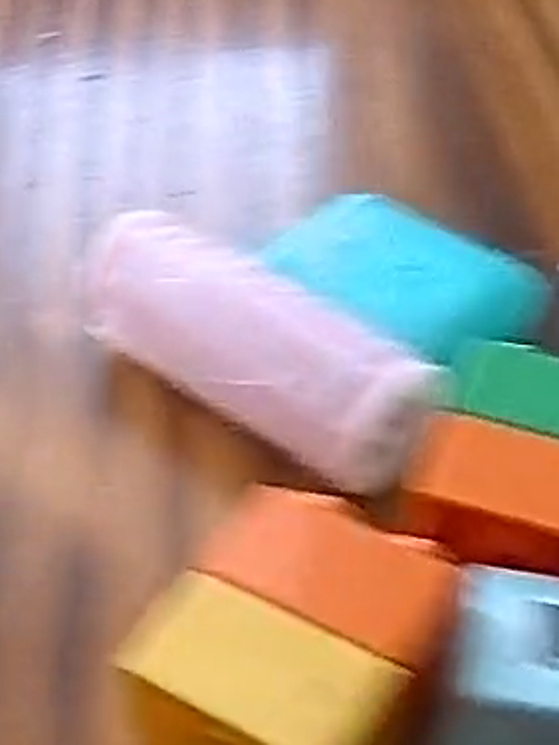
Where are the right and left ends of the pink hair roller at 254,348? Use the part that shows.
415,452 and 92,248

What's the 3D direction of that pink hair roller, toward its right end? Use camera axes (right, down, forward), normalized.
x=0.73, y=0.48, z=-0.49

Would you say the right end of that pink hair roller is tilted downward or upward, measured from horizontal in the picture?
downward

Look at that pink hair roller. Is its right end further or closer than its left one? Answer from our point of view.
closer

